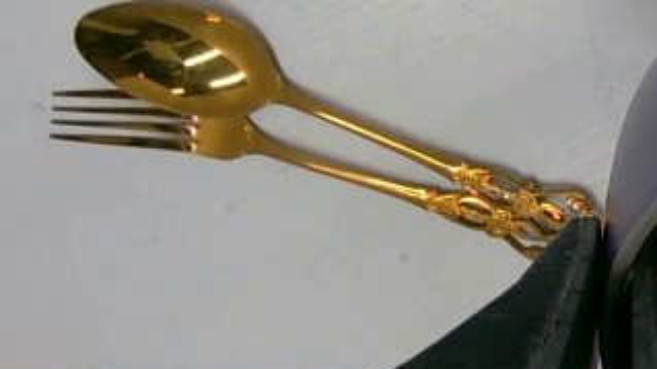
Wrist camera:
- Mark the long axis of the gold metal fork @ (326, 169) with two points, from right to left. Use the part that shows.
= (551, 231) and (54, 94)
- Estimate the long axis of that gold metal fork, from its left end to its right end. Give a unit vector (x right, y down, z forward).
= [0.92, 0.28, -0.27]
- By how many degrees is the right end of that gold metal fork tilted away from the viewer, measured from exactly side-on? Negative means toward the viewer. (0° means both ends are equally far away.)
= -17
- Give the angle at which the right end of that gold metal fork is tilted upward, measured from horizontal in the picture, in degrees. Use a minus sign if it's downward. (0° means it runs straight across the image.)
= -15
